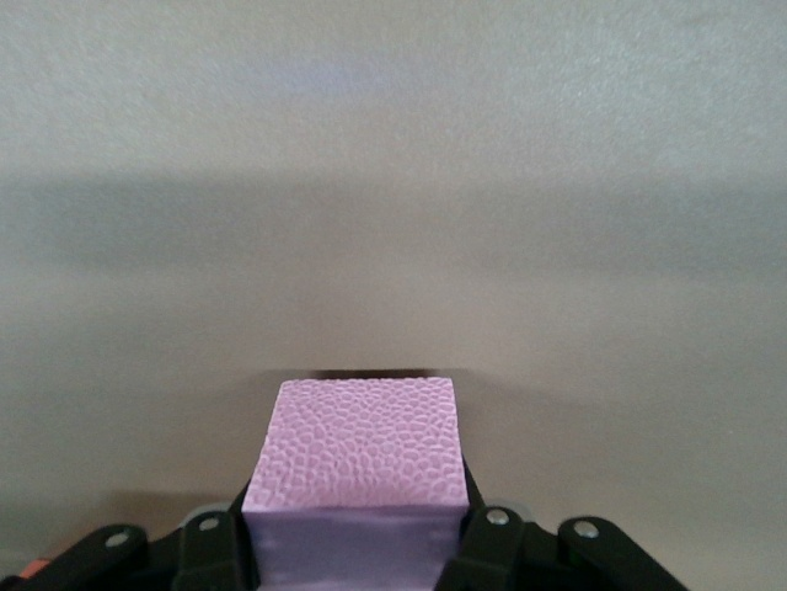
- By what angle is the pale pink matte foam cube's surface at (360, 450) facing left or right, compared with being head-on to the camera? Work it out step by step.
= Normal (right, down, forward): (0.00, -0.91, -0.40)
Result: Left by 3°.
